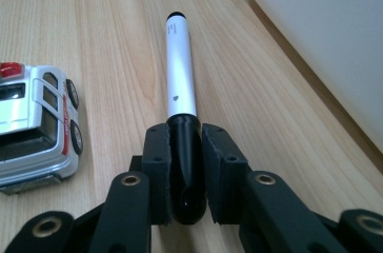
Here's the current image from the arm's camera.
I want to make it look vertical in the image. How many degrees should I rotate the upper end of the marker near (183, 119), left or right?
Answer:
turn it right by 5°
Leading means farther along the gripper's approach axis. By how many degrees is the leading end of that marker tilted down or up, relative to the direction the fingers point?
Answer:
up by 44°
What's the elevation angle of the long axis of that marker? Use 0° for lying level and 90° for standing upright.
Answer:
3°
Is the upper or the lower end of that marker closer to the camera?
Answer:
lower
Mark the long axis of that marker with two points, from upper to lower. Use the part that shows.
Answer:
(175, 12) and (192, 224)
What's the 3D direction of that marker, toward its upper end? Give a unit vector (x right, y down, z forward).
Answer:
[-0.08, -0.88, 0.46]
